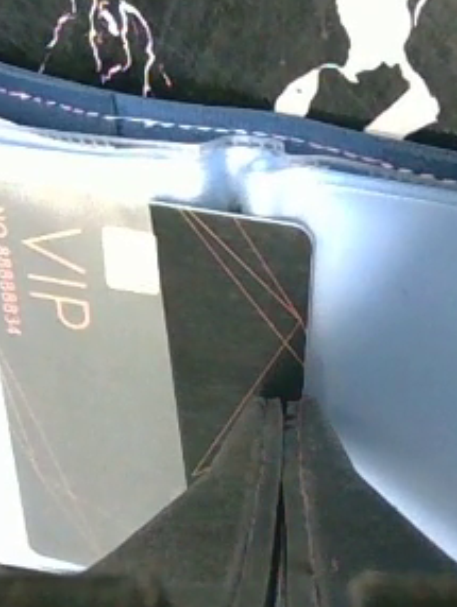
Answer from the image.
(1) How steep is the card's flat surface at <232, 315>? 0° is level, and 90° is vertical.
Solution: 12 deg
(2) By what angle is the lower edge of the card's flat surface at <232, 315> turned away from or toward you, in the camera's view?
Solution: Away by 34 deg
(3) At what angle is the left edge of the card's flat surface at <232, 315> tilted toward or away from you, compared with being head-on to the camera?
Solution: Away by 26 deg
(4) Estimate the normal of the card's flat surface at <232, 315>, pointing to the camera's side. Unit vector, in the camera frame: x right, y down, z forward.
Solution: [-0.37, 0.51, -0.78]
